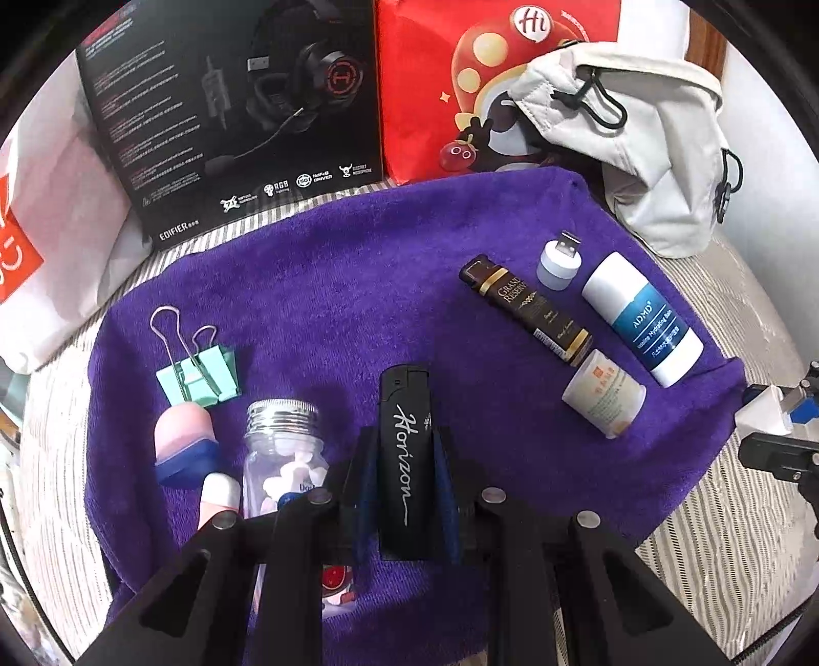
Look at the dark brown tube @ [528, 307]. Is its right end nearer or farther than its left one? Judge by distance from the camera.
Nearer
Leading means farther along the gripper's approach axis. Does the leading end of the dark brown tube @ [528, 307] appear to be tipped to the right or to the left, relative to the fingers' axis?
Left
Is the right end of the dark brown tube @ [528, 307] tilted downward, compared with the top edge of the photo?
Yes
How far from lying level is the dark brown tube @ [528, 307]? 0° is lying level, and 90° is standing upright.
0°
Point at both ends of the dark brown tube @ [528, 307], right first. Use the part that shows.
[587, 356] and [466, 262]
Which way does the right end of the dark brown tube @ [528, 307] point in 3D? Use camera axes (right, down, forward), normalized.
(0.68, 0.61, -0.41)
